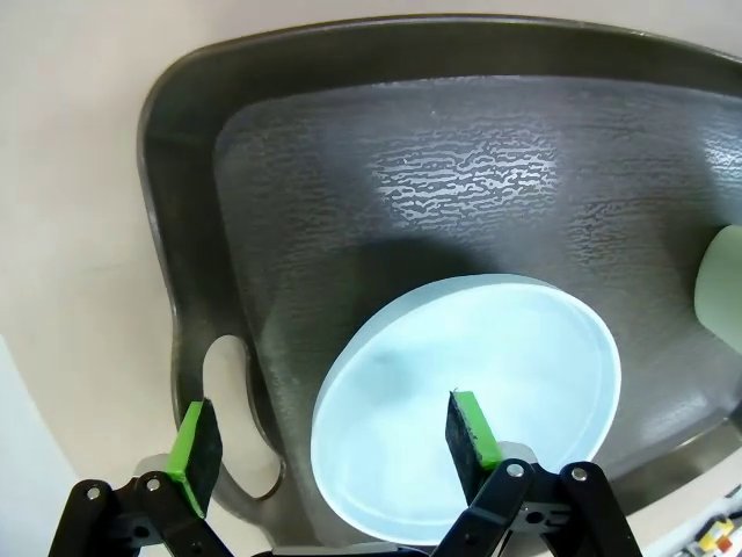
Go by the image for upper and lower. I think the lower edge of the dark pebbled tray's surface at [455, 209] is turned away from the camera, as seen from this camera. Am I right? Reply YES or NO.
YES
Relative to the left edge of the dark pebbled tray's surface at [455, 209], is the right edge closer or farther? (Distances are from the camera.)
farther
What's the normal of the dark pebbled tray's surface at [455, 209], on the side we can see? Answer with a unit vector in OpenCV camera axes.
x=0.13, y=0.32, z=-0.94
